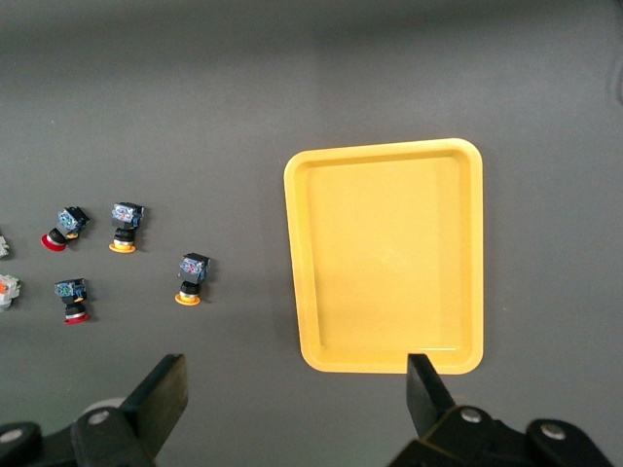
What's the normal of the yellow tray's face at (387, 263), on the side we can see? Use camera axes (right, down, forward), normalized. (-0.20, 0.18, -0.96)
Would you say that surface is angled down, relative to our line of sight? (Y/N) Y
